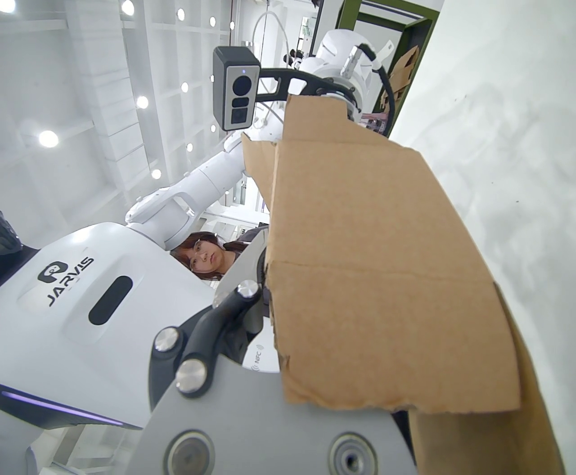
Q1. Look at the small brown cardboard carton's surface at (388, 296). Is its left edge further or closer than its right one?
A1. Closer

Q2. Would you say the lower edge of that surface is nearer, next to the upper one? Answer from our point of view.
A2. Yes

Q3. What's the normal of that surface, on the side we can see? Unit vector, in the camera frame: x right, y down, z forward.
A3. x=0.09, y=-0.52, z=-0.85

